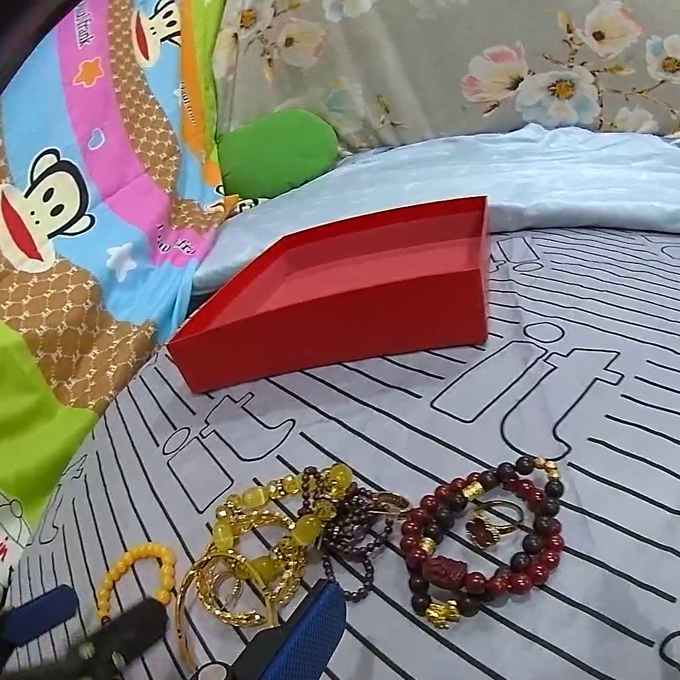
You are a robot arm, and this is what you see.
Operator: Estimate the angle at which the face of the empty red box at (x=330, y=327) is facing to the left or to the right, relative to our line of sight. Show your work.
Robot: Normal (right, down, forward): x=-0.25, y=0.54, z=-0.80
Result: 19 deg to the left
